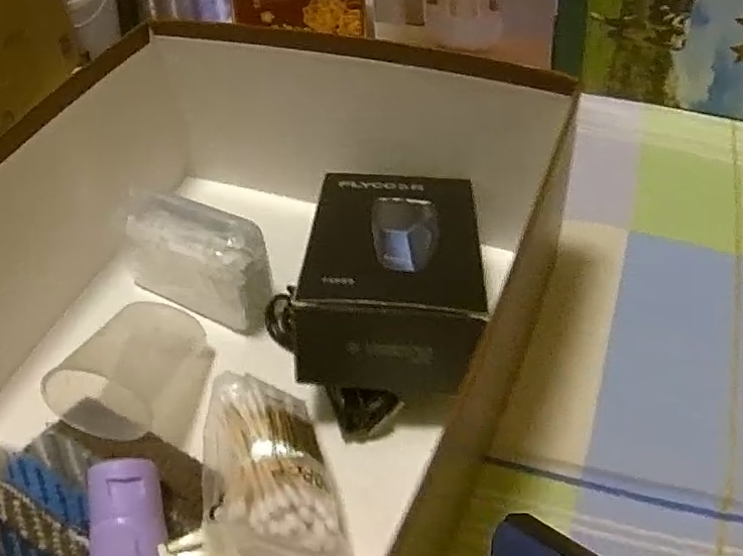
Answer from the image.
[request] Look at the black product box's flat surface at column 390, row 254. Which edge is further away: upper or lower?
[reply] The upper edge.
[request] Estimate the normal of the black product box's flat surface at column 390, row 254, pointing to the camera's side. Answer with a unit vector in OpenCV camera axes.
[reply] x=0.04, y=-0.84, z=-0.54
